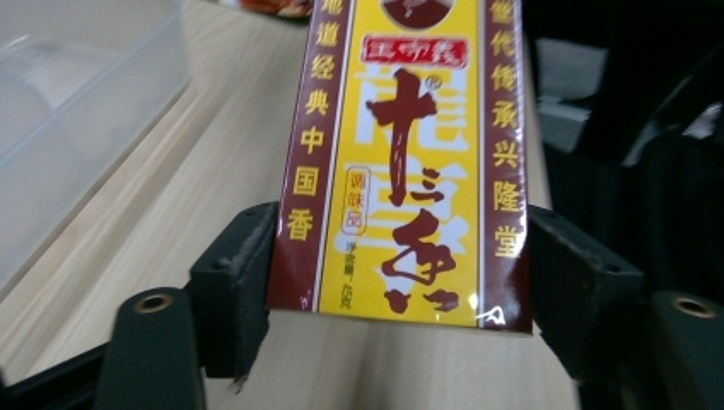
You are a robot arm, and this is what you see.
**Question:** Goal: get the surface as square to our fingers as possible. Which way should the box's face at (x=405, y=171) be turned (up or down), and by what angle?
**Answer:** turn it 35 degrees down

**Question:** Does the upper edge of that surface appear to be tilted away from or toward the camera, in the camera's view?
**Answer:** away

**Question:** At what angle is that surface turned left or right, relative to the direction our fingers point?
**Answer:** 3 degrees left

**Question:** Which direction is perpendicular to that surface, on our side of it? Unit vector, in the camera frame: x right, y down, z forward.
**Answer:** [-0.05, -0.29, -0.96]

